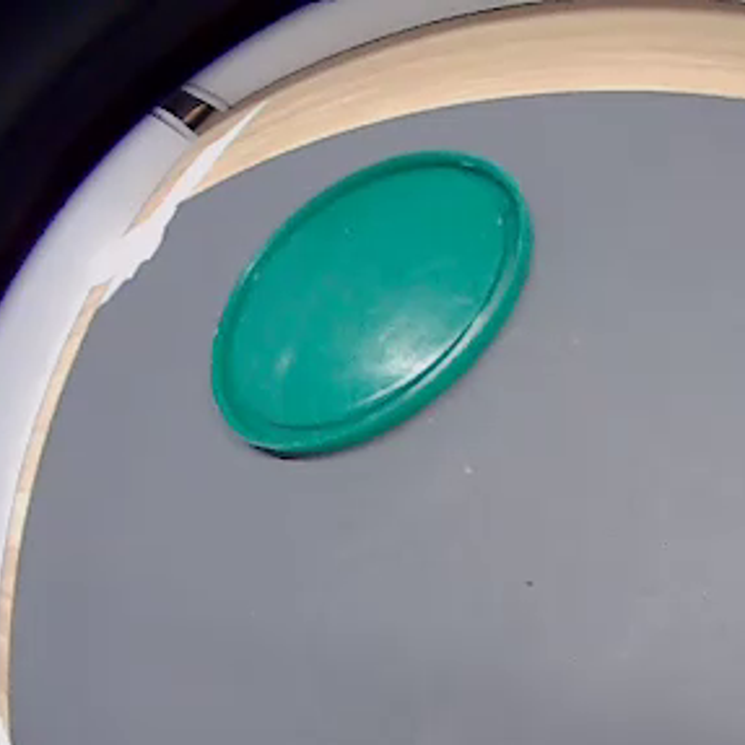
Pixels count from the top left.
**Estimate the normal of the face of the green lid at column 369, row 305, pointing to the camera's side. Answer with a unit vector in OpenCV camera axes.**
(-0.47, -0.38, -0.79)

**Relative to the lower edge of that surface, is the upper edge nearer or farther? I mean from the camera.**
Farther.

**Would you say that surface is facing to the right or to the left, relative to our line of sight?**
Left.

